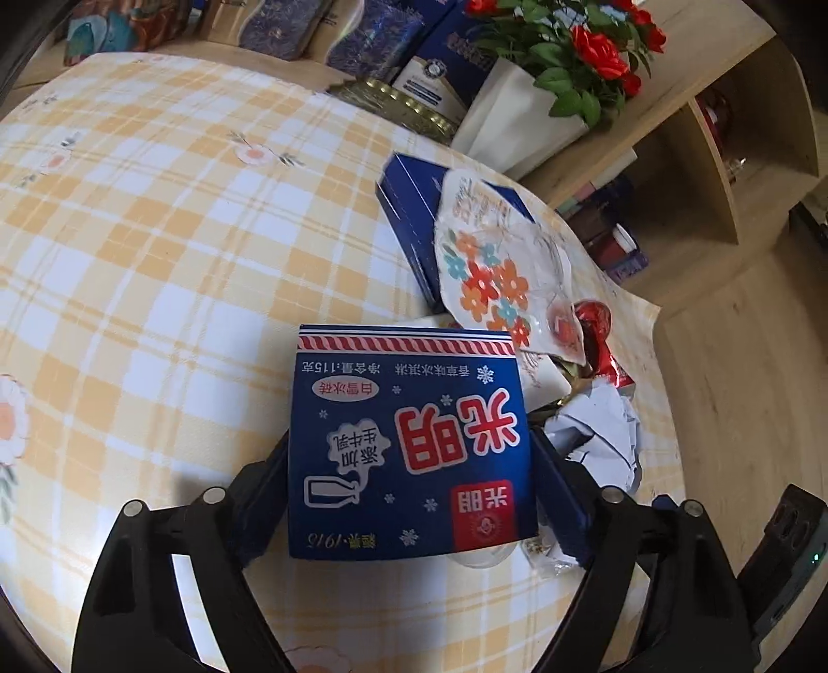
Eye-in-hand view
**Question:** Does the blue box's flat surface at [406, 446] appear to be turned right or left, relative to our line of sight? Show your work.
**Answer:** Normal (right, down, forward): [0.18, -0.46, -0.87]
Result: Right.

